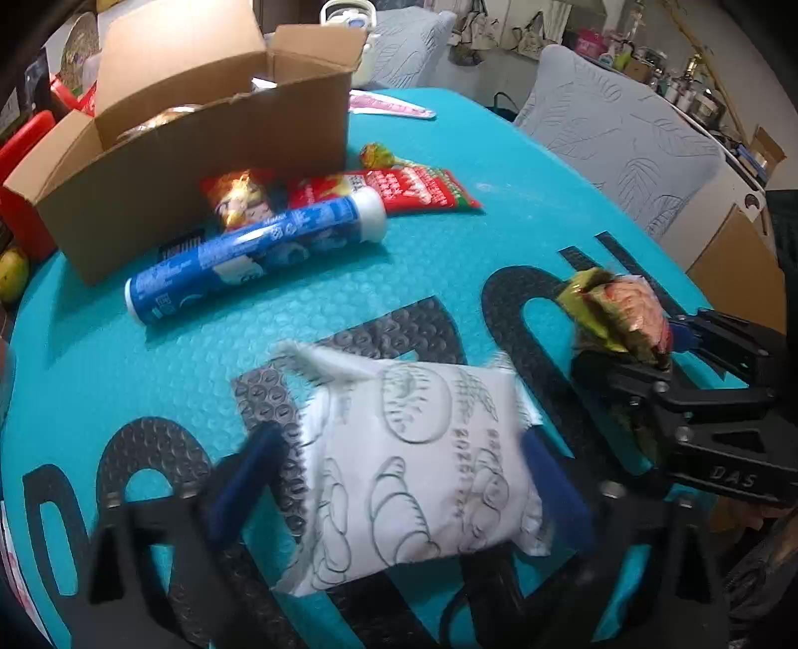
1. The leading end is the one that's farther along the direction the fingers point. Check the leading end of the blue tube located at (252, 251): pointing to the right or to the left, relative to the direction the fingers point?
right
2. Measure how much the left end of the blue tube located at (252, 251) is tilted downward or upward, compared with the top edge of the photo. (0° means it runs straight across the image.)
down by 21 degrees
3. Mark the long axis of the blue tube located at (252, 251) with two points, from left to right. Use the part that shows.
(127, 308) and (384, 211)
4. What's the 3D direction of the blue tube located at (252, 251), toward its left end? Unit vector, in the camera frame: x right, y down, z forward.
(-0.87, 0.35, -0.34)
